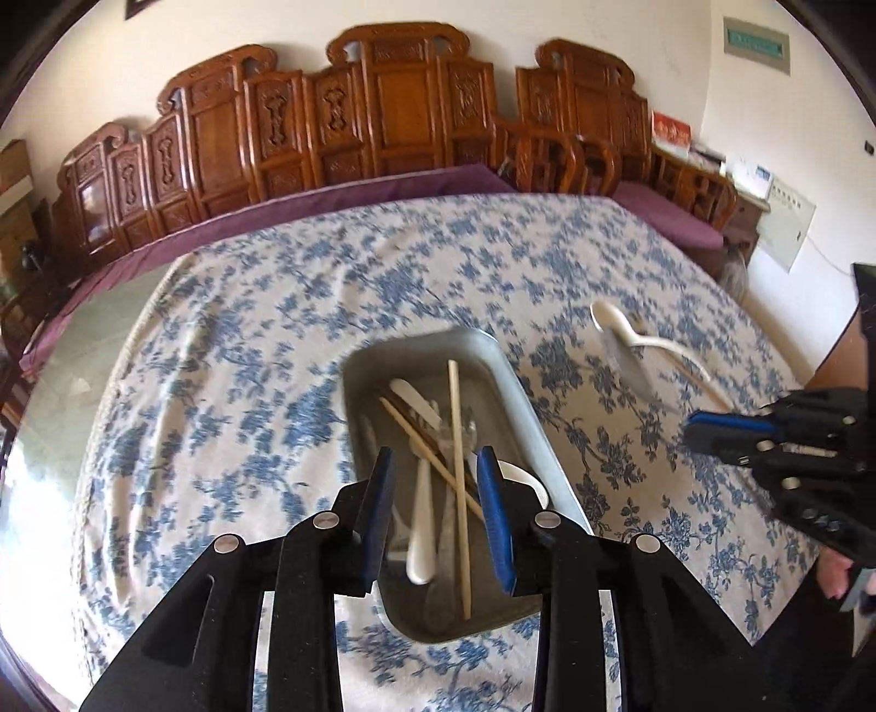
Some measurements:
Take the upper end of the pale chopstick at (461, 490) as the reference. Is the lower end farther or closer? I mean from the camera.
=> Closer.
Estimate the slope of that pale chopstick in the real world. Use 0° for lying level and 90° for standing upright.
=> 5°.
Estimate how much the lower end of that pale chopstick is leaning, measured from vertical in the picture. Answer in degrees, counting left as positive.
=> -3
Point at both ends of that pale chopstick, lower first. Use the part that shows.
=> (467, 619) and (452, 359)
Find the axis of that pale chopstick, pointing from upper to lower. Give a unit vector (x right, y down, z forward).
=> x=0.03, y=0.78, z=-0.62
